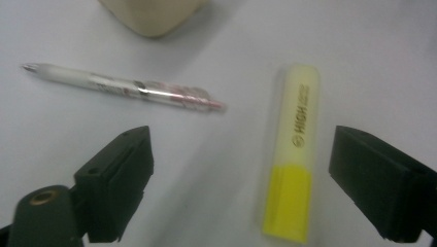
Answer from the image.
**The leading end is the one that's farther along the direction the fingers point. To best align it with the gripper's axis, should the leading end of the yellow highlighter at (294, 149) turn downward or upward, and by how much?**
turn it downward by 49°

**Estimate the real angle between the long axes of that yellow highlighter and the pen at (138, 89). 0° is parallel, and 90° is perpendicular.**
86°

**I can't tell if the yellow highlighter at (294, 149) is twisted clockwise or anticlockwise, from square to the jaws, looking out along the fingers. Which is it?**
clockwise

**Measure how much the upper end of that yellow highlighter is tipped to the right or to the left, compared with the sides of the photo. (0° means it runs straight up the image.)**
to the right by 6°

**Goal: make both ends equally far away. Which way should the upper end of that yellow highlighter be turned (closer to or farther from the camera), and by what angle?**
turn it closer to the camera by 23°

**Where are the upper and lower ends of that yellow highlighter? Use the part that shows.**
(303, 65) and (284, 238)

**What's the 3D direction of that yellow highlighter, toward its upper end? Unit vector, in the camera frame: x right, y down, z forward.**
x=0.24, y=-0.89, z=0.39

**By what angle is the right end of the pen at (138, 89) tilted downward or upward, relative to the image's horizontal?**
downward by 10°

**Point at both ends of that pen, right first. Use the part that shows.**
(224, 104) and (21, 67)

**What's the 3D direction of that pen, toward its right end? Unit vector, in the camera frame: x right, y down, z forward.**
x=0.98, y=0.18, z=0.00

